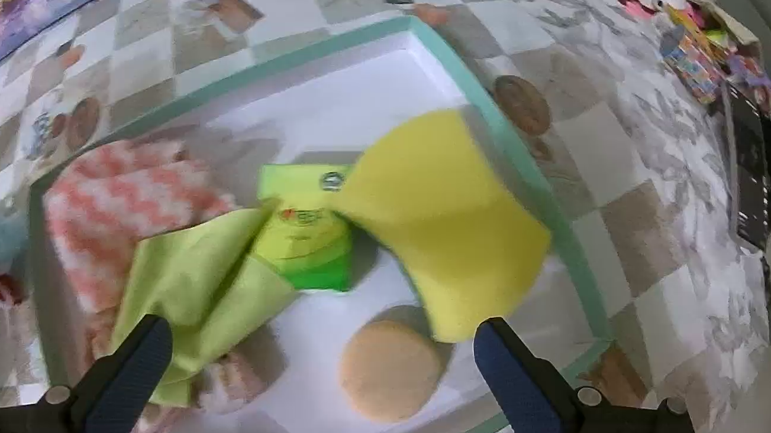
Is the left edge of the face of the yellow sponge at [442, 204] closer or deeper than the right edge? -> closer
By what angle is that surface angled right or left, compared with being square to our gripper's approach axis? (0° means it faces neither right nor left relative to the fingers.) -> 3° left
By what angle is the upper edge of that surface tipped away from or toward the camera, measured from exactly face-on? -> 10° away
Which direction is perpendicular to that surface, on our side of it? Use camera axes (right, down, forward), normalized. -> x=0.14, y=-0.13, z=-0.98
